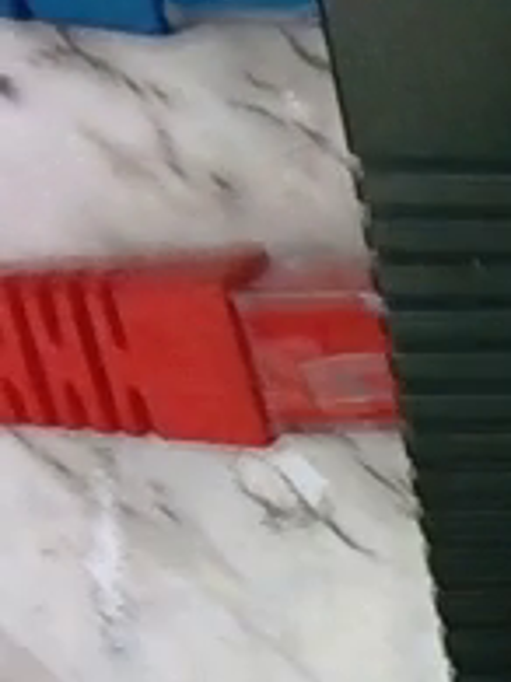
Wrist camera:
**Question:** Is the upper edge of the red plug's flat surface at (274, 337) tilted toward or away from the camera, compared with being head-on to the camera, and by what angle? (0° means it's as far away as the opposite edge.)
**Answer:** 23 degrees toward

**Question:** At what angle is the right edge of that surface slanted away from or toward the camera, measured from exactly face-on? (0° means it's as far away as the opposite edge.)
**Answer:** 24 degrees toward

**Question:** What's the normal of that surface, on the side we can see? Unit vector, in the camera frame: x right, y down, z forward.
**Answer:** [-0.39, 0.36, -0.85]

